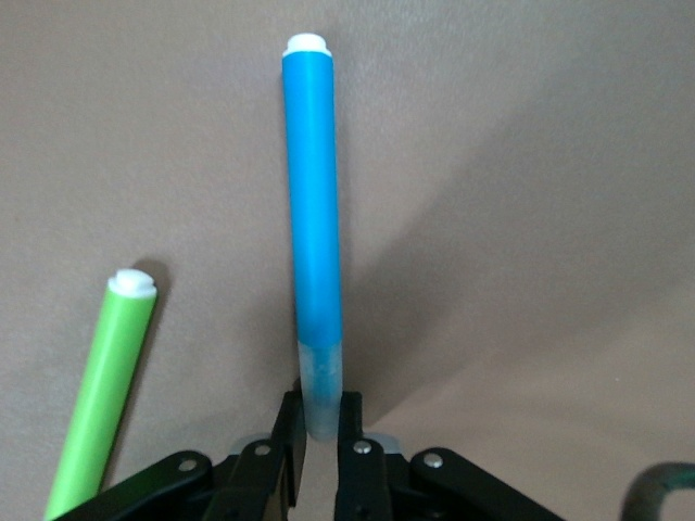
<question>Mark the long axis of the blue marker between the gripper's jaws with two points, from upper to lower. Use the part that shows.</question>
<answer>x=306, y=34 and x=323, y=440</answer>
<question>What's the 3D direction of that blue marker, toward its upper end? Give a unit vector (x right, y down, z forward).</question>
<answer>(-0.02, -0.97, -0.25)</answer>
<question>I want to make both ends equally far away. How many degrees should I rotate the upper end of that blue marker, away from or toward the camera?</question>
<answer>turn it 15° away from the camera</answer>
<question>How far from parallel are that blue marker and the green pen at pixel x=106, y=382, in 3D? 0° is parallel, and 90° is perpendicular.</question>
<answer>22°</answer>
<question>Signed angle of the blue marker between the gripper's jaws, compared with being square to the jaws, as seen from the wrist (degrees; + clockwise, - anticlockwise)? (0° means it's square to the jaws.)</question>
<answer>0</answer>
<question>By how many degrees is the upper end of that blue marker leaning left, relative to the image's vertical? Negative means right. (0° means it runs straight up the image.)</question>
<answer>2</answer>
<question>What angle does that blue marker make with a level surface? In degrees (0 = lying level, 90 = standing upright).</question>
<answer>4°</answer>
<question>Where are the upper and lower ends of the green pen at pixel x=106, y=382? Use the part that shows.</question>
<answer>x=137, y=270 and x=67, y=518</answer>
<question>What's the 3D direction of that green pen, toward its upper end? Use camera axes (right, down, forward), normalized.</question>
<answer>(0.35, -0.92, -0.19)</answer>
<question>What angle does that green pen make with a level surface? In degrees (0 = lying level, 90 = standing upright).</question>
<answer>2°</answer>
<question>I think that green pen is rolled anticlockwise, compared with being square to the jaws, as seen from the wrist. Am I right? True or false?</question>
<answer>false</answer>
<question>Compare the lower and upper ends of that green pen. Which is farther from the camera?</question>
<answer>lower</answer>
